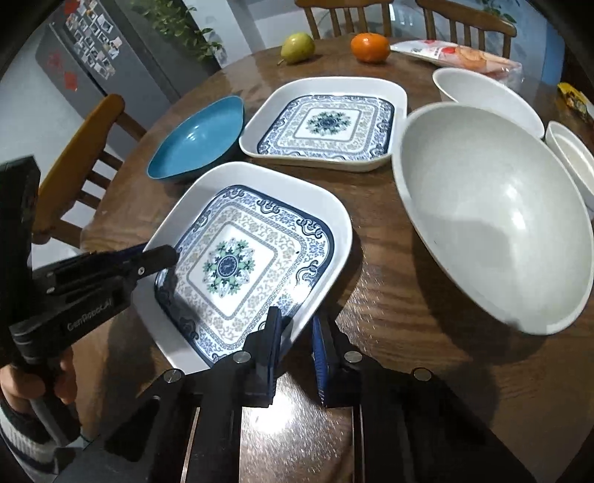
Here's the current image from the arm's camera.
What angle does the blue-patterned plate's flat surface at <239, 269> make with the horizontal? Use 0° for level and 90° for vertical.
1 degree.
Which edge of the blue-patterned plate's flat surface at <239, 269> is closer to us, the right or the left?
Right.
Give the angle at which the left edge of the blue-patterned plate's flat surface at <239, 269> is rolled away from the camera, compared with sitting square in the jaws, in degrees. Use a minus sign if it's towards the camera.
16
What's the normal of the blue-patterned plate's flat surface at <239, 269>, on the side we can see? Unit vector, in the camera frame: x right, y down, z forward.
[-0.26, -0.42, -0.87]
